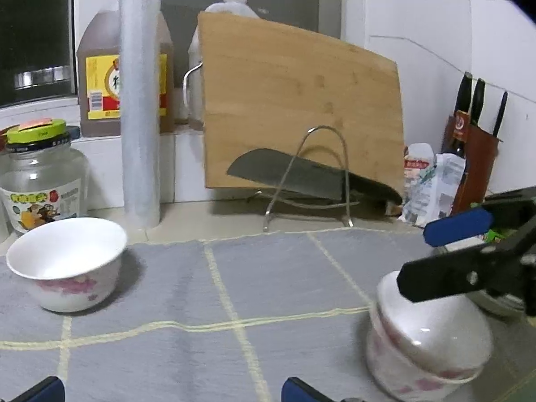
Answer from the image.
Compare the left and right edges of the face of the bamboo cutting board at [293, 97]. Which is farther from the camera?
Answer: the right edge
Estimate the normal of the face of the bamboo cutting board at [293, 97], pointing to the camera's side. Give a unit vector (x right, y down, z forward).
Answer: [0.44, 0.05, -0.90]
